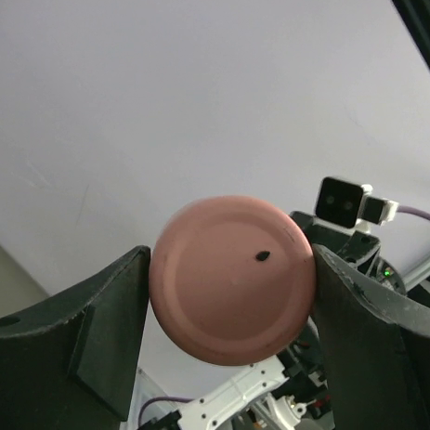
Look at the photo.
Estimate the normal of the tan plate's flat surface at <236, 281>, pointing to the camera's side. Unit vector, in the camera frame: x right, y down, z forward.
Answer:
x=-0.03, y=-0.07, z=-1.00
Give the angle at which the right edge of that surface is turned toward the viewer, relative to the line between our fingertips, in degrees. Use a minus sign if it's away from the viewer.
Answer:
-2
